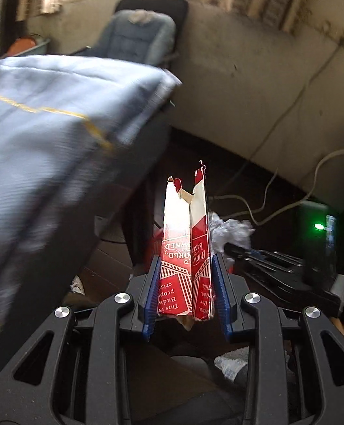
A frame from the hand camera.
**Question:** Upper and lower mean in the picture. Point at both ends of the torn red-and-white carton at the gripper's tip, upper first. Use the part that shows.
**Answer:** (184,162) and (186,327)

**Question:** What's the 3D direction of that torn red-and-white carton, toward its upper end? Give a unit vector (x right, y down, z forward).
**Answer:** [0.04, -0.77, 0.64]

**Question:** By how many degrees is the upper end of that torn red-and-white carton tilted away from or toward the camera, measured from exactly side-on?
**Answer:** 37° away from the camera

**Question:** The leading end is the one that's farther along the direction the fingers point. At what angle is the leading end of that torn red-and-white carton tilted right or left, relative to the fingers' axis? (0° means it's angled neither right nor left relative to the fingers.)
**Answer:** 1° left

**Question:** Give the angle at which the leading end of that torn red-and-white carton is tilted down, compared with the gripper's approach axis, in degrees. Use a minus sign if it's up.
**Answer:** -34

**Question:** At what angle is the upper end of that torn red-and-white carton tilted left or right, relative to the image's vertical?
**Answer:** 1° left

